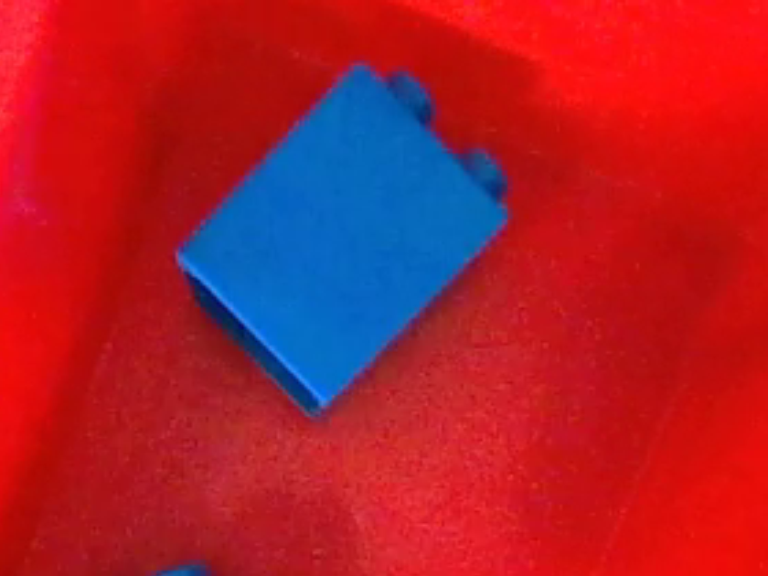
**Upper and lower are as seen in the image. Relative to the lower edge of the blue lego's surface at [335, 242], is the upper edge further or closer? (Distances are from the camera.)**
Further.

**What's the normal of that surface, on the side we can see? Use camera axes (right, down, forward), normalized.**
[0.10, -0.22, -0.97]

